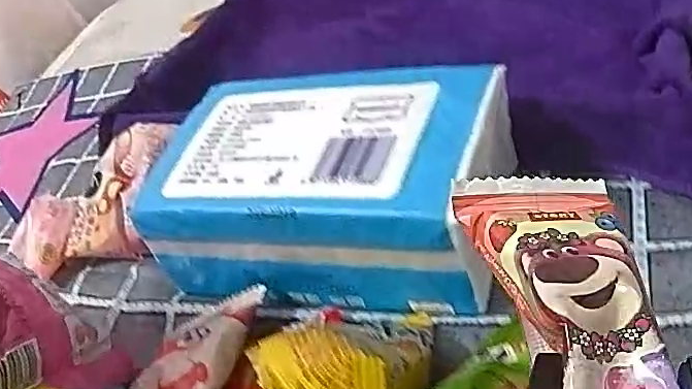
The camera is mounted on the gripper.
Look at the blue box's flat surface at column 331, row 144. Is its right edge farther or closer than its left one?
Closer.
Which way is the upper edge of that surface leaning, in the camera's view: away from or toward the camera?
Away.
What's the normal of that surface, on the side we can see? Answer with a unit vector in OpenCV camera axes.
(-0.34, -0.68, -0.65)
